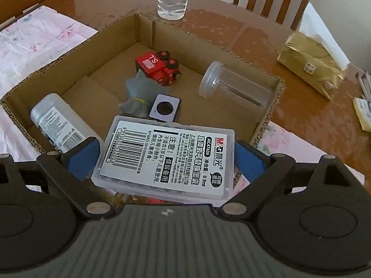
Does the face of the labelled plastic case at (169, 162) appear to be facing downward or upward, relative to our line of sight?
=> Upward.
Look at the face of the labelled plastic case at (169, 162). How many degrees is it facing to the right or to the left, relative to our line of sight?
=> 1° to the right.
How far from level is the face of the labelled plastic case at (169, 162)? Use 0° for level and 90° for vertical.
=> 3°.
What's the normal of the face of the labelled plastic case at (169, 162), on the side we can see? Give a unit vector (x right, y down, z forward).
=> [0.08, -0.50, -0.86]
